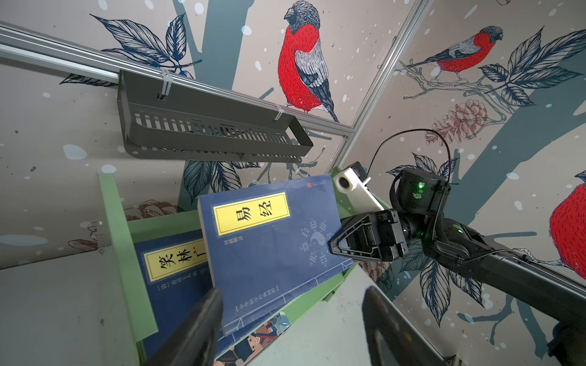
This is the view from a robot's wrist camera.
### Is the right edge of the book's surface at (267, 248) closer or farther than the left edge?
Farther.

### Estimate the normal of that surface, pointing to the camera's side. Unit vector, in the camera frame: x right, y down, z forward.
[0.51, -0.26, -0.82]

